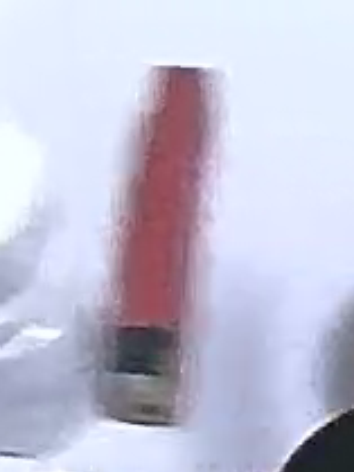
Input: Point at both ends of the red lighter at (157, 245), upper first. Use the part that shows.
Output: (186, 65) and (134, 425)
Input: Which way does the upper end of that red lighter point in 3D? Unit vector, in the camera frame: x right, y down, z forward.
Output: x=0.13, y=-0.78, z=0.61
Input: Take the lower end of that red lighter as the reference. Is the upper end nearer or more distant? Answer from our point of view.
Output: More distant
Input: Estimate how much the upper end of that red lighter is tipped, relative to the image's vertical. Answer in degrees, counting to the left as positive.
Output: -8
